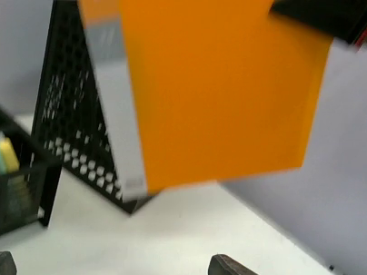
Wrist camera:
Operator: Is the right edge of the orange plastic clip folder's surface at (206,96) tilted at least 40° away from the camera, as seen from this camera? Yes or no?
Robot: no
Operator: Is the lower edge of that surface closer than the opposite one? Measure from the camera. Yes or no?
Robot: no
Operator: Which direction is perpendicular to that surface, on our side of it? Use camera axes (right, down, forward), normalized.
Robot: (0.28, 0.26, -0.92)
